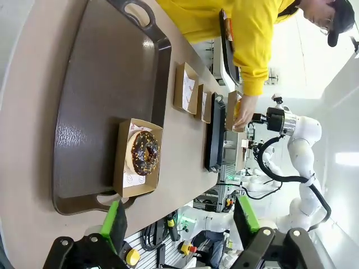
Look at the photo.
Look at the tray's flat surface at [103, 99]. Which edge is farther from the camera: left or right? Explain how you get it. Normal (right, down, forward): x=0.91, y=0.05, z=-0.41
Result: the right edge
